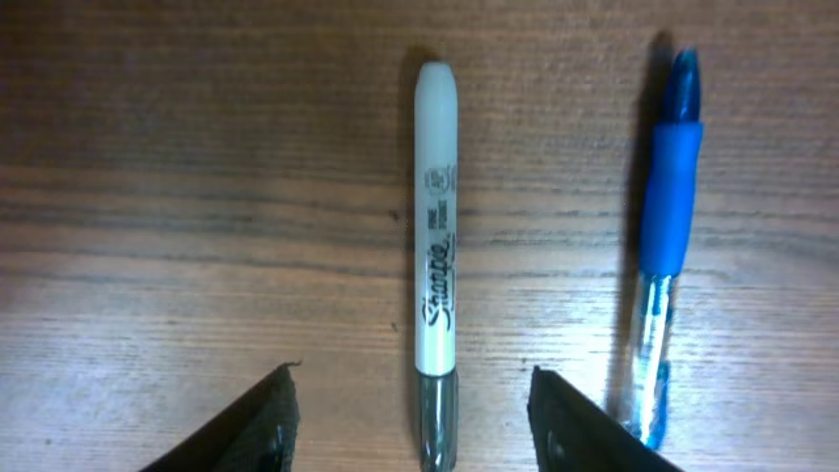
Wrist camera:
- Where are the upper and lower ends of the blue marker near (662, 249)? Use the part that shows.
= (690, 50) and (633, 442)
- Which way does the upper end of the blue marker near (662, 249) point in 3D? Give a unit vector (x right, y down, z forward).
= (-0.06, -0.94, -0.34)
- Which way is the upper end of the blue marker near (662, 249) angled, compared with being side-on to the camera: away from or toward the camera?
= Toward
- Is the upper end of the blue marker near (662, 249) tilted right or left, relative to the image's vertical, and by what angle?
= Right by 8 degrees
